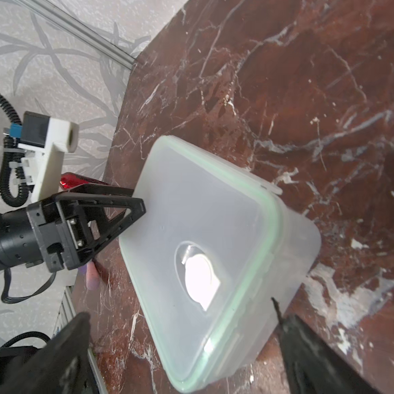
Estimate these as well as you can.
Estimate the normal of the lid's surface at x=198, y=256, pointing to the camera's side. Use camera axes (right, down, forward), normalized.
(-0.76, -0.25, -0.60)
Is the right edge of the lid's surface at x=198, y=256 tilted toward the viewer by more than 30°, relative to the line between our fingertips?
Yes.
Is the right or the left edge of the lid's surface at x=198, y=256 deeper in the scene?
Left.
